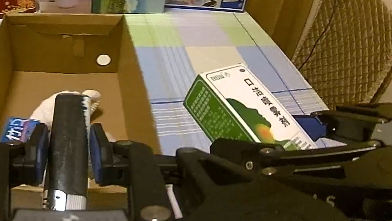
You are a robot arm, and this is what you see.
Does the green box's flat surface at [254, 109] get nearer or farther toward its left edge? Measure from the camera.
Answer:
Nearer.
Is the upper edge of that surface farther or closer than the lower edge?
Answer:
Farther.
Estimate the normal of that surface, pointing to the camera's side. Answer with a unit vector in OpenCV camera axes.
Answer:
(0.41, -0.65, -0.64)
